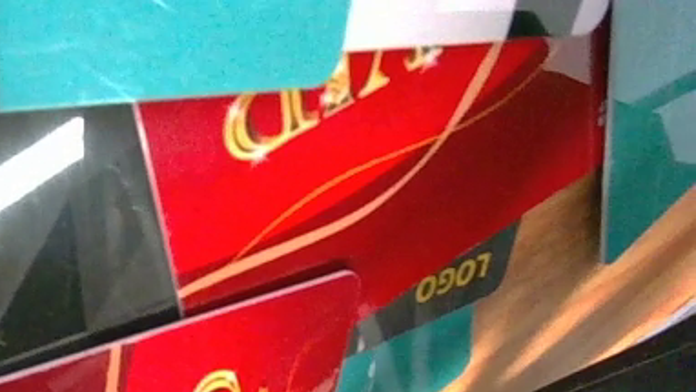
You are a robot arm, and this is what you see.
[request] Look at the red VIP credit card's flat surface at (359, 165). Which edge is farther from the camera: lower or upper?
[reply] lower
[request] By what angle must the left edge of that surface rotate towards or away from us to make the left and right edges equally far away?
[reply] turn it 49 deg away from us
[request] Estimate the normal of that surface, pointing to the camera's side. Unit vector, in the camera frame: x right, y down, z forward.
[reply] (0.72, 0.32, -0.62)
